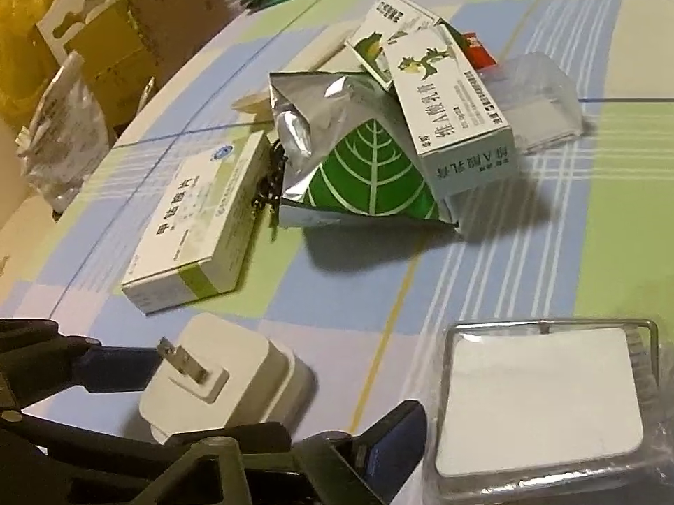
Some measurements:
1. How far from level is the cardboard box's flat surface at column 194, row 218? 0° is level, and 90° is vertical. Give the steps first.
Normal (right, down, forward): (-0.38, -0.69, -0.62)
Up: (-0.40, -0.66, -0.64)
Result: 2°
